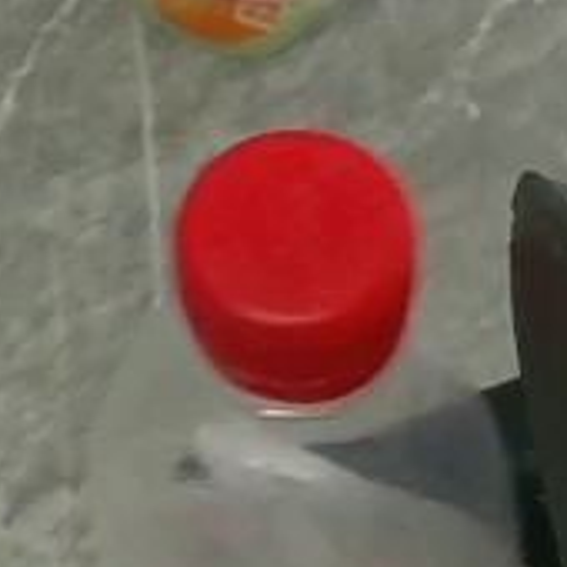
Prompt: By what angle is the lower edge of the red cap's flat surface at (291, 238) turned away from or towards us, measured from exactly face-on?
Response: 24 degrees towards.

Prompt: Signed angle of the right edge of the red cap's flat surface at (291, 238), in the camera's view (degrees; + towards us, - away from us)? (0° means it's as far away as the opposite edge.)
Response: 5

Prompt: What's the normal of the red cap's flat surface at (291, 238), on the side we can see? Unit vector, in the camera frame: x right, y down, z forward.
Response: (-0.08, -0.38, -0.92)

